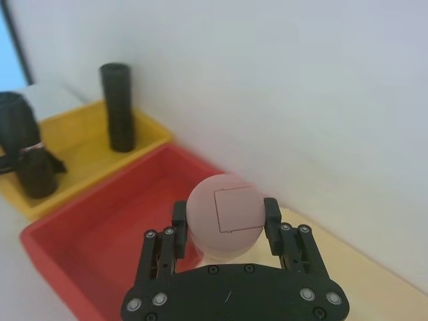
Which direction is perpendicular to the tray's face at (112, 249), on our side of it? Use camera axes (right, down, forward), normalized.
(0.12, -0.71, -0.69)

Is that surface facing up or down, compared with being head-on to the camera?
up

